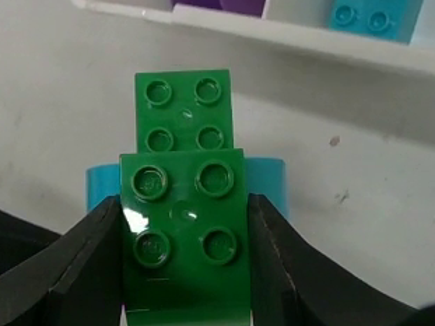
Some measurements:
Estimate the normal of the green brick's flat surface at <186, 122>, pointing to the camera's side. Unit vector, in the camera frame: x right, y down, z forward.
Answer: x=0.01, y=-0.22, z=-0.98
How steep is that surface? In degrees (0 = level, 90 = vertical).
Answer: 37 degrees
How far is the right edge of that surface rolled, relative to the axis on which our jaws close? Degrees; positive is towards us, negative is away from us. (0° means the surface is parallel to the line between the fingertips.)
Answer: 0
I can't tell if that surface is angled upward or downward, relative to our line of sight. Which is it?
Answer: up
